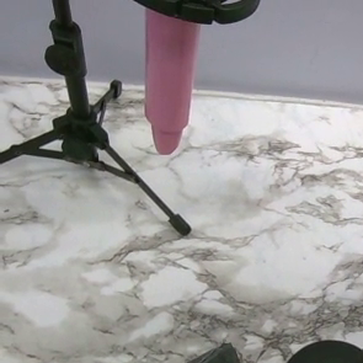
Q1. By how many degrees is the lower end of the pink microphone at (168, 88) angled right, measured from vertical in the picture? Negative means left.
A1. -4

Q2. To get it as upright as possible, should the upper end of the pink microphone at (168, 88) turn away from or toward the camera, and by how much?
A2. 0 degrees.

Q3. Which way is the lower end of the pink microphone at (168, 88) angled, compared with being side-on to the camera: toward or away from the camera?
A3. Away.

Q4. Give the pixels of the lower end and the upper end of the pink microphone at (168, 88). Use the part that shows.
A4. (163, 153) and (174, 16)

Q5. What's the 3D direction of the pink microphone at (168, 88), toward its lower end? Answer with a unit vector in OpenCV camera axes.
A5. x=-0.10, y=0.62, z=0.78

